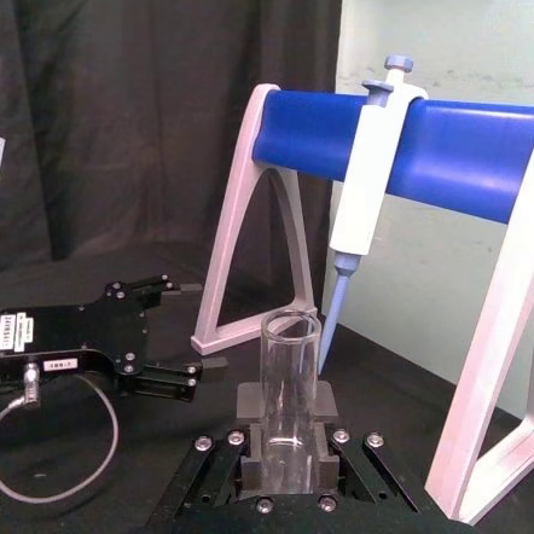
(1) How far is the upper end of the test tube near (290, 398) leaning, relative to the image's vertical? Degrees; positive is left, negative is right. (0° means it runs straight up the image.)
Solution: -3
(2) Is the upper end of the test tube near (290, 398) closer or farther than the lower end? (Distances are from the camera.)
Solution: Closer.
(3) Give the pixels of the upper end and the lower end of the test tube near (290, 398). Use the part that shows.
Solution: (294, 311) and (285, 494)
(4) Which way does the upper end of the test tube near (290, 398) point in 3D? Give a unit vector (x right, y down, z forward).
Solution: x=0.03, y=-0.97, z=-0.26
